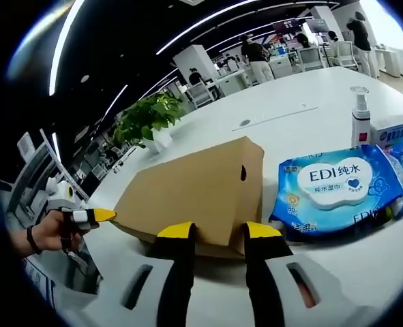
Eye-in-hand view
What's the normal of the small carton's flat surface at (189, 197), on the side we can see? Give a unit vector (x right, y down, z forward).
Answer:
[-0.54, -0.64, -0.54]
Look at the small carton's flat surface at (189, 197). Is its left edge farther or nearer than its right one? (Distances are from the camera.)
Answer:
farther
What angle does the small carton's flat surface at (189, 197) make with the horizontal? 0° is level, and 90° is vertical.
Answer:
6°
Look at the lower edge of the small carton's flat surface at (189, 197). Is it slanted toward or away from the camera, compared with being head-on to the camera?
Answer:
toward the camera
